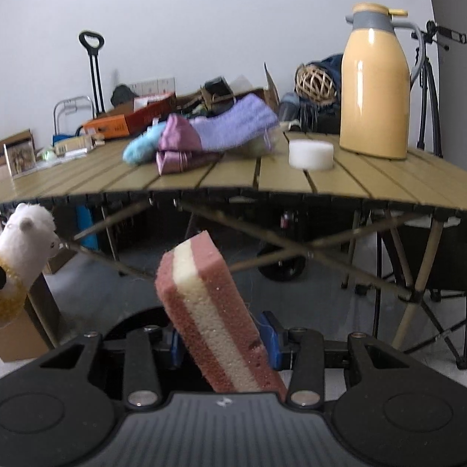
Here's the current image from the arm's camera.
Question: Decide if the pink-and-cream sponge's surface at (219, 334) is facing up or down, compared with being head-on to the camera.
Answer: down

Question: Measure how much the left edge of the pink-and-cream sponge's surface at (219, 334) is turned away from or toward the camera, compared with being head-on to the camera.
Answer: 9 deg toward

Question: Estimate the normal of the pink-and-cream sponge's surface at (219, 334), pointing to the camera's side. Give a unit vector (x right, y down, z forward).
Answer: x=0.18, y=0.13, z=-0.97

